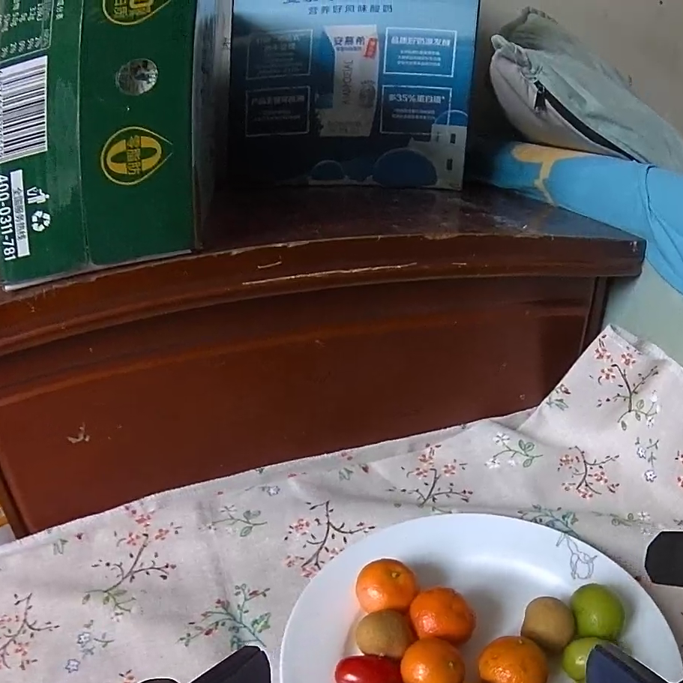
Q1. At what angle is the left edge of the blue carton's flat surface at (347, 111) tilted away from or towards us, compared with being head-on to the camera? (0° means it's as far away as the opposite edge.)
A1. away by 10°

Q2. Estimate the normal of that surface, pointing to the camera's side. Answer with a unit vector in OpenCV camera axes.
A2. [-0.17, 0.39, -0.90]

